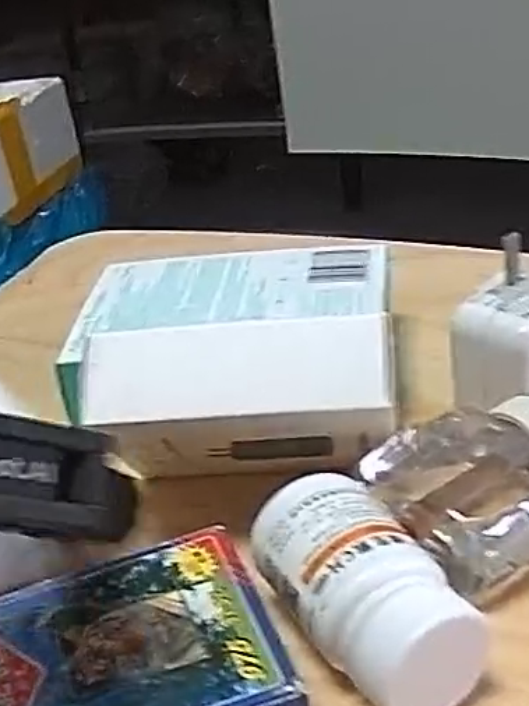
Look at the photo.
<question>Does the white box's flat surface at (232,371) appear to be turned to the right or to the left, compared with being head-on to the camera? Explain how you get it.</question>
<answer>Normal (right, down, forward): (-0.15, -0.43, -0.89)
Result: left</answer>
